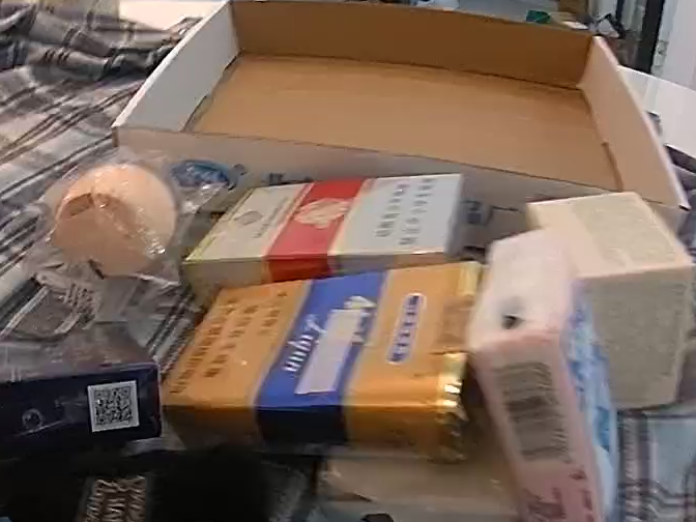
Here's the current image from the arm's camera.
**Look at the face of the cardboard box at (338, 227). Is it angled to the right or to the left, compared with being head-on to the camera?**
to the left

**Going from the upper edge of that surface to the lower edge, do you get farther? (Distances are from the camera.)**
nope

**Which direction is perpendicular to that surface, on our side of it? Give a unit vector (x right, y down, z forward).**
[-0.18, -0.85, -0.49]

